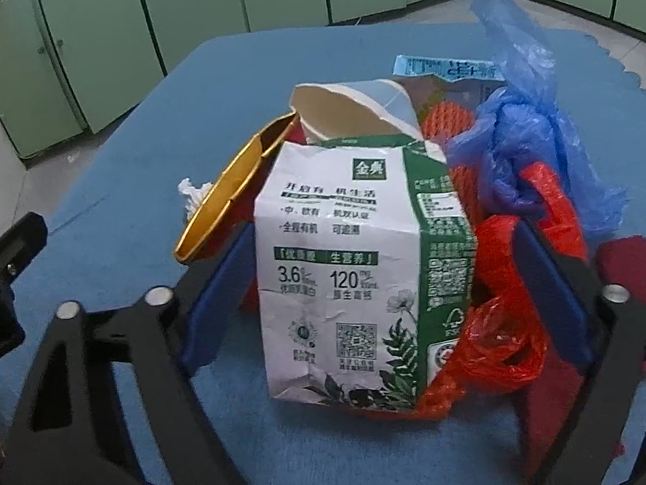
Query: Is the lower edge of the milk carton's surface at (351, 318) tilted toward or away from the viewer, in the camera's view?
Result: Away
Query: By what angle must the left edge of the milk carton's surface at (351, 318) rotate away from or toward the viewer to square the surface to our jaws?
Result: Turn it toward the viewer by 5°
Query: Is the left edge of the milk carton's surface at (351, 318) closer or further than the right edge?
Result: Further
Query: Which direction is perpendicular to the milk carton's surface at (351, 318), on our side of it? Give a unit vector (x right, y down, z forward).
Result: x=-0.26, y=0.15, z=-0.95
